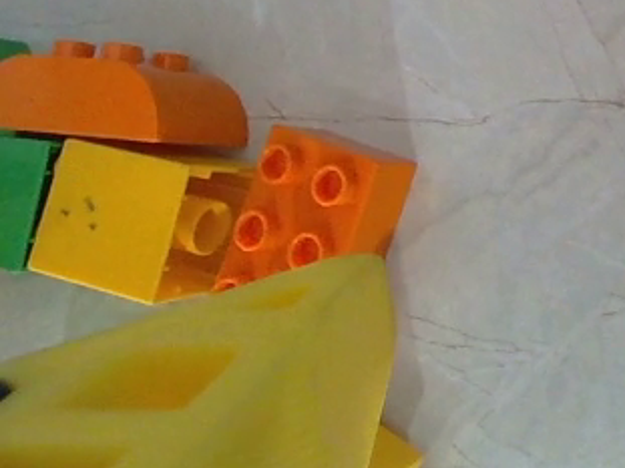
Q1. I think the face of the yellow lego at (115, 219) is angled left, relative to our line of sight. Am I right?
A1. yes

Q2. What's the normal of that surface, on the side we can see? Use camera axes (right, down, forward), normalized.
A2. (-0.58, 0.03, -0.82)

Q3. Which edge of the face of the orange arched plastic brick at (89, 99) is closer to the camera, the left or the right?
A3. right

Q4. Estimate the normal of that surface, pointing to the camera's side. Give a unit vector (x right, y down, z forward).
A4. (-0.57, 0.03, -0.82)

